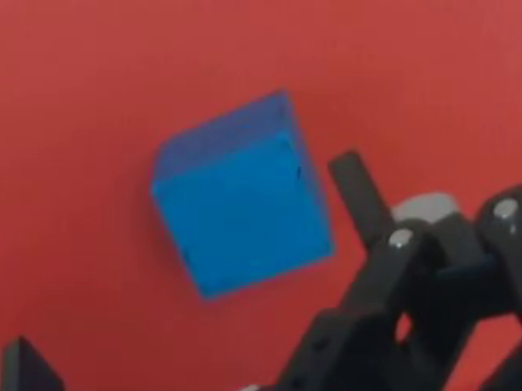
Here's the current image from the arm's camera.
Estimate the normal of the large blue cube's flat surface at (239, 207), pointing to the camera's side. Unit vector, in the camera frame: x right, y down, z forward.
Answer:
(-0.02, 0.42, -0.91)
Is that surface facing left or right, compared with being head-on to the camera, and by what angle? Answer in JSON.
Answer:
{"direction": "left", "degrees": 2}
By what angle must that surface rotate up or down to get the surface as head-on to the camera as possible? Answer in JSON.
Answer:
{"turn": "up", "degrees": 25}
